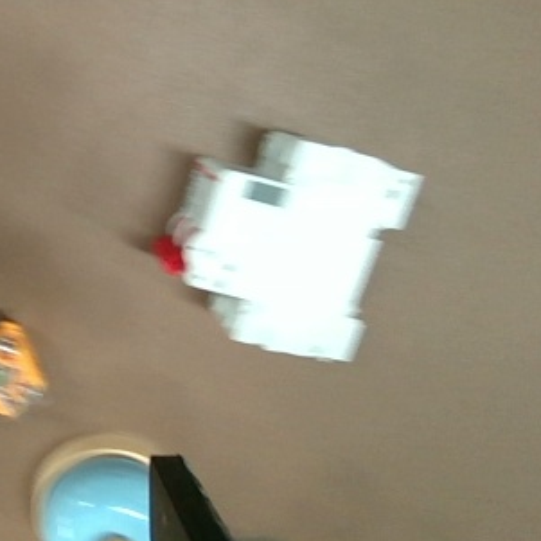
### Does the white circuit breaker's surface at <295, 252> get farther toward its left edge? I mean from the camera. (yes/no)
No

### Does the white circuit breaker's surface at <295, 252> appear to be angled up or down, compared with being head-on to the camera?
Down

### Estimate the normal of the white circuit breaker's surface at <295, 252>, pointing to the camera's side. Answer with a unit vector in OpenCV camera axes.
(0.30, 0.29, -0.91)

